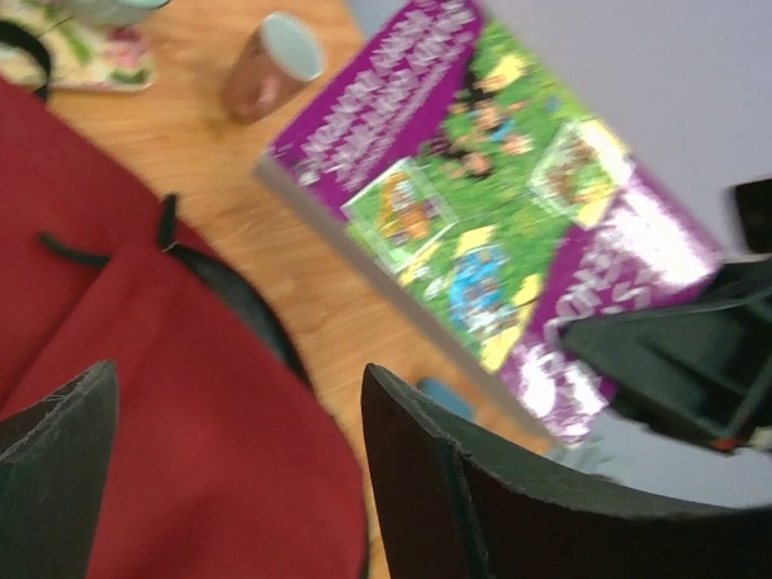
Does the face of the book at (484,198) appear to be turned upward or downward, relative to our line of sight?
Up.
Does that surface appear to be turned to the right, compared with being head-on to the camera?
Yes.
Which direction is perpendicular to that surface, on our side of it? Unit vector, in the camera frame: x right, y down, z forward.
[0.40, -0.08, -0.91]
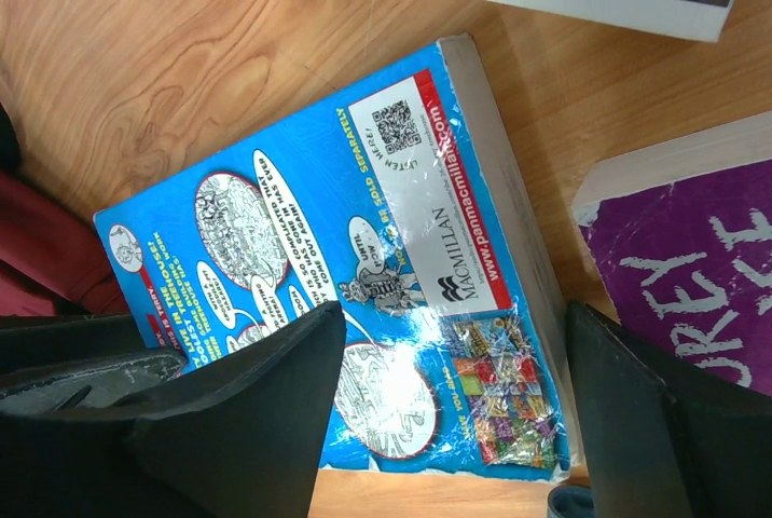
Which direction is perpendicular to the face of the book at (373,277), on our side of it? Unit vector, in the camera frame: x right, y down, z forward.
[-0.55, 0.35, -0.76]
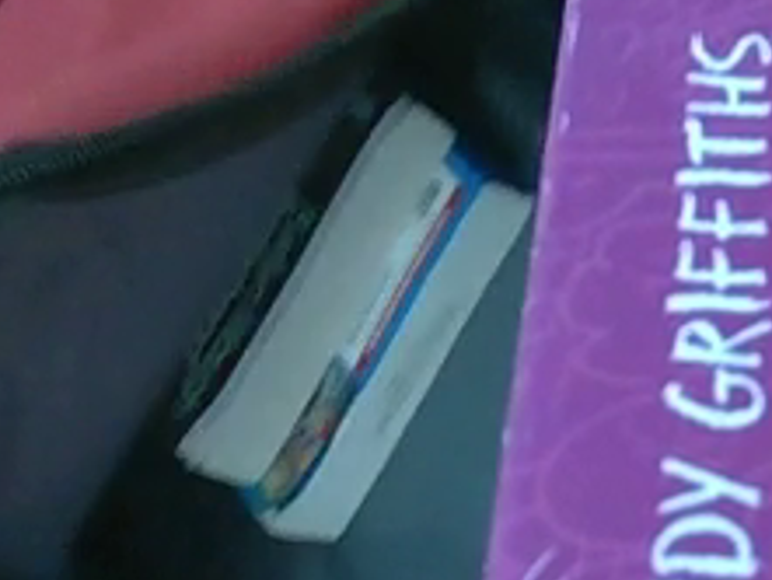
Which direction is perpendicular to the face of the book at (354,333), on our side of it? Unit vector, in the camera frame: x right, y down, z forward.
[0.15, 0.36, -0.92]
